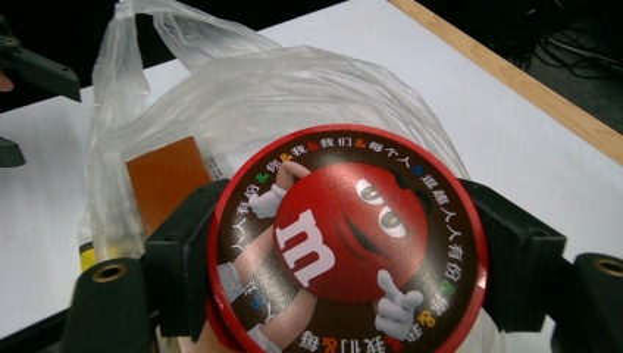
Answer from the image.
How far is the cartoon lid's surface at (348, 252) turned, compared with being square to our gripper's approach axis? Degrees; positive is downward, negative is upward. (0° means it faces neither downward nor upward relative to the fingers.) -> -41
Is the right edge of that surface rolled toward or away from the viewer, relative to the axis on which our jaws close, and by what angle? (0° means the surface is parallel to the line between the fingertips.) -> 2 degrees toward.
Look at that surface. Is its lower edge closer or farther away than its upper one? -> Closer.
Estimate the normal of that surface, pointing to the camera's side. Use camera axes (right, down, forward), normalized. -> x=-0.03, y=-0.40, z=-0.92
